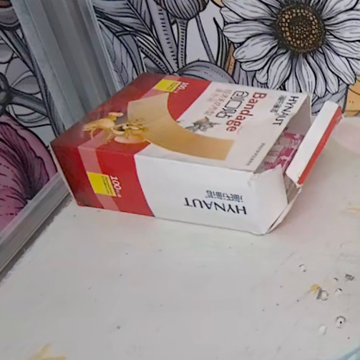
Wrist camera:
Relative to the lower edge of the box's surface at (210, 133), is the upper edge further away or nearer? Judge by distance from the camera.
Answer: further away
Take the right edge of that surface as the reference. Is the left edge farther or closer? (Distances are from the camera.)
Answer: farther
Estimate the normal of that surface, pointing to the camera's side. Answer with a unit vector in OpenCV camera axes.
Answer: (-0.20, -0.82, -0.54)
